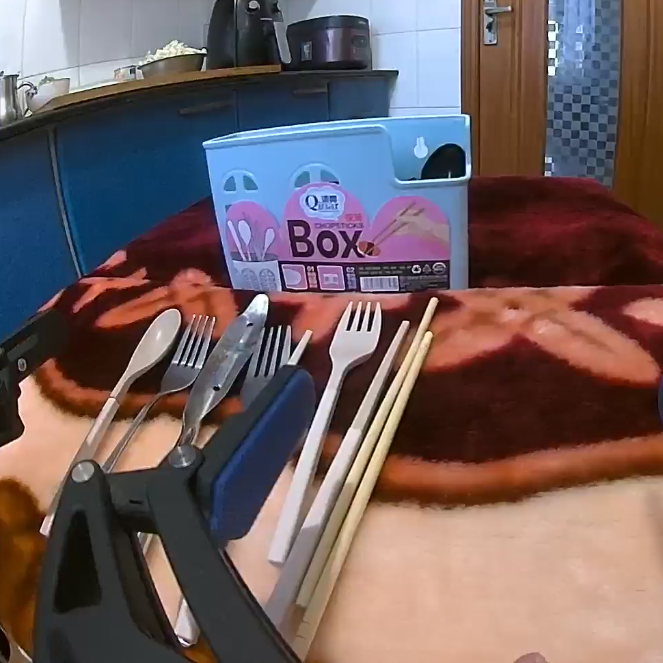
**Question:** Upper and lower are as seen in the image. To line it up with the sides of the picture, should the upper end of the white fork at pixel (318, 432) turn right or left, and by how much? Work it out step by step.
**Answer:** Ends: upper (369, 299); lower (275, 564)
Result: turn it 20° left

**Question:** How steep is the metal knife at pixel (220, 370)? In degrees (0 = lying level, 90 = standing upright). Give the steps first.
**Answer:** Ends: upper (267, 296); lower (178, 446)
Axis, lower to upper (right, down, forward): (0.22, -0.58, 0.79)
Up: (-0.17, -0.84, -0.52)
Result: 2°

